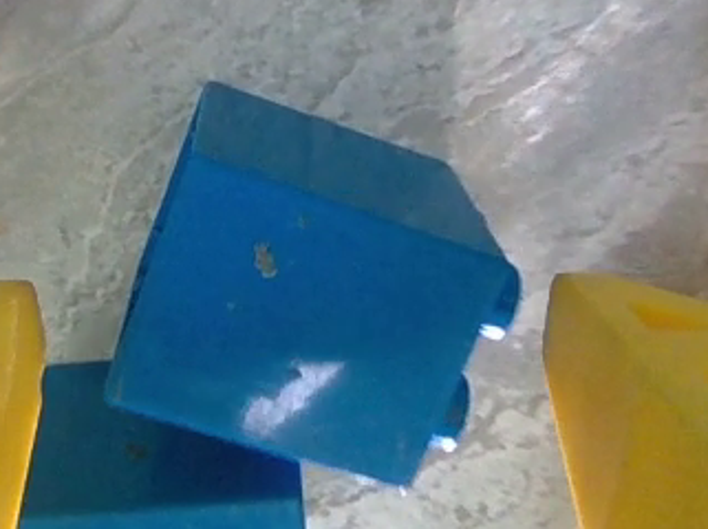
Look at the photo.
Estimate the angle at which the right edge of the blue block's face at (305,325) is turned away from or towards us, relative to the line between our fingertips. Away by 3 degrees.
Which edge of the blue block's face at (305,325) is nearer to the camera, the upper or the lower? Upper.
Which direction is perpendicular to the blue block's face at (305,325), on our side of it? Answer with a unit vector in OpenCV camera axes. (0.12, 0.45, -0.88)
